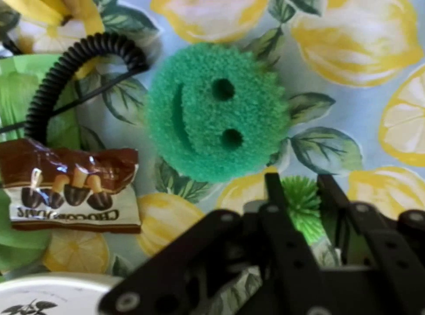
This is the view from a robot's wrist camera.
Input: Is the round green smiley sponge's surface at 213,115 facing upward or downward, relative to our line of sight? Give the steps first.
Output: Normal (right, down, forward): x=-0.26, y=0.30, z=-0.92
Result: Down.
